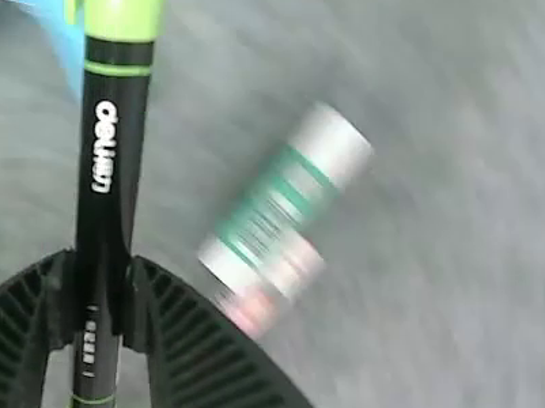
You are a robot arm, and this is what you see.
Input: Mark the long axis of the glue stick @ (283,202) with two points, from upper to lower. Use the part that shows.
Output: (353,124) and (216,277)
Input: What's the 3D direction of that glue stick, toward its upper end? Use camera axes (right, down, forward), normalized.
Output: [0.66, -0.76, 0.00]
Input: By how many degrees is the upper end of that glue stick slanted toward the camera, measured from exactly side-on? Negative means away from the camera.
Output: -1
